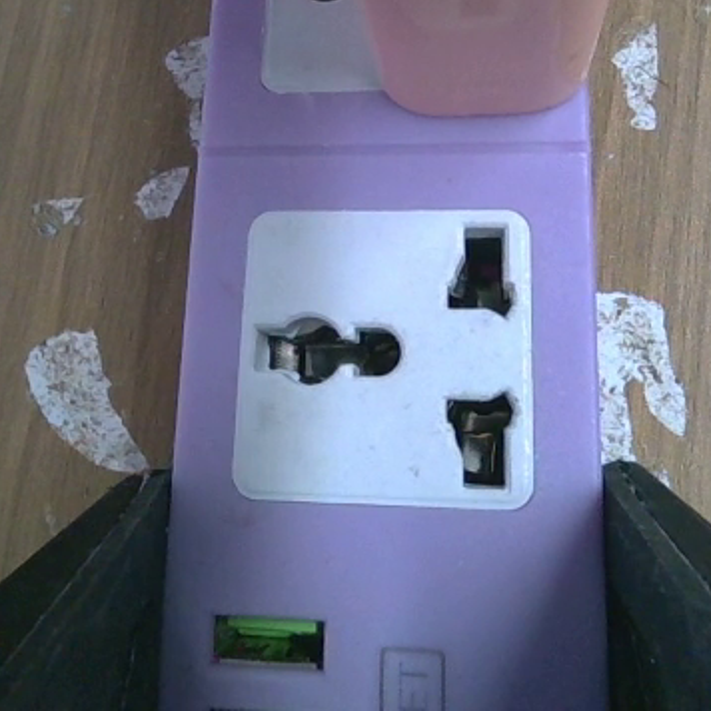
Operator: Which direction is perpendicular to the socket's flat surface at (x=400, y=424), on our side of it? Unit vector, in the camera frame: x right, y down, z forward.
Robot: [-0.14, -0.10, -0.99]
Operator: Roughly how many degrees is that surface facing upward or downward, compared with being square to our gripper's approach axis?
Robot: Up by 40 deg
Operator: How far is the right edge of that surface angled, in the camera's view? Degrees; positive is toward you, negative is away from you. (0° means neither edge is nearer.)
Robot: 5
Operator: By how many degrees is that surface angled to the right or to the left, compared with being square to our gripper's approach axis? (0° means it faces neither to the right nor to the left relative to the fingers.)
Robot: Left by 7 deg
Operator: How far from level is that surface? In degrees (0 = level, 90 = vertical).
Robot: 1 deg
